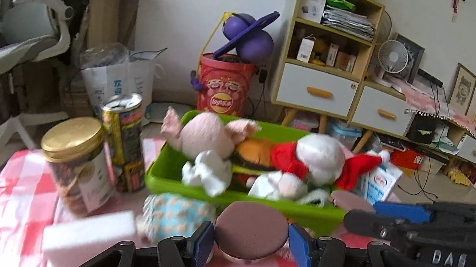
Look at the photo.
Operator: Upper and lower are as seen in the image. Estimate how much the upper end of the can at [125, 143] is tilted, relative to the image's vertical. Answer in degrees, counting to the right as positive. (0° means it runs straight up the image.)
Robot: -5
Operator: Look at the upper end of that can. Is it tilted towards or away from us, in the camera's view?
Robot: towards us
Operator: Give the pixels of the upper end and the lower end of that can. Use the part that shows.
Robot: [123, 94] and [131, 191]
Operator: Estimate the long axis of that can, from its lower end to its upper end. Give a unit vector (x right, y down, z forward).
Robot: x=0.16, y=-0.89, z=-0.42
